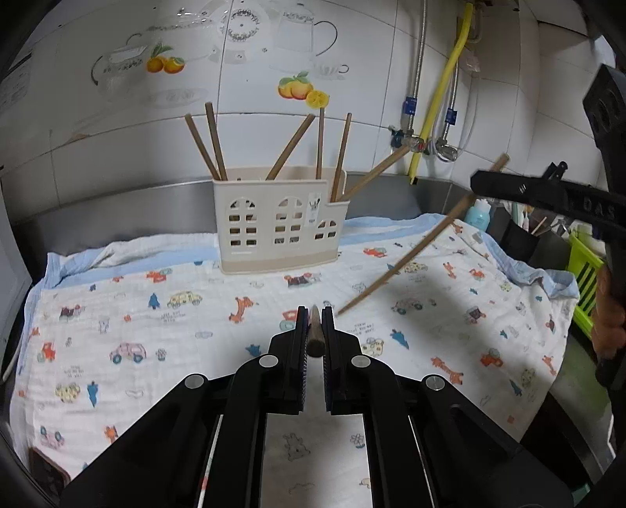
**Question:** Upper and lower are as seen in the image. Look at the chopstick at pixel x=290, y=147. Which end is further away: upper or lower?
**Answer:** lower

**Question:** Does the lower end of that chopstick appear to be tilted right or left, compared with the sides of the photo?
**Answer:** left

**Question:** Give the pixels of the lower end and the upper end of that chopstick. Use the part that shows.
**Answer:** x=268, y=181 and x=312, y=114

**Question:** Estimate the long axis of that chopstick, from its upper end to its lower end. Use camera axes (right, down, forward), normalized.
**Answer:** [-0.56, 0.70, 0.45]

